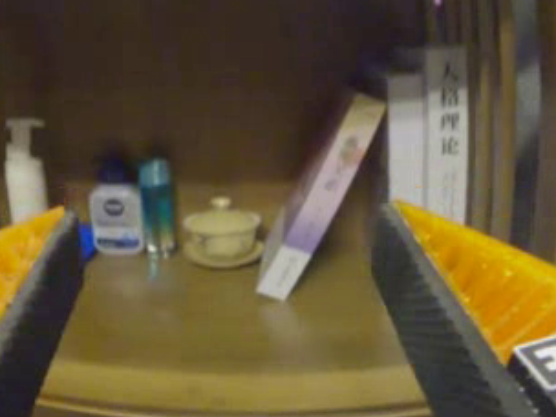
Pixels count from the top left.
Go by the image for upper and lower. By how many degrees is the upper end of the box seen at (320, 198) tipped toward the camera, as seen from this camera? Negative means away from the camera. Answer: 17
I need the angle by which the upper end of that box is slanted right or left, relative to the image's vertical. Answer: 29 degrees right
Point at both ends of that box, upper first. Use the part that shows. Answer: (372, 96) and (264, 296)
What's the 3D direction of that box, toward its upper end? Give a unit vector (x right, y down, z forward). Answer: [0.39, -0.86, -0.32]
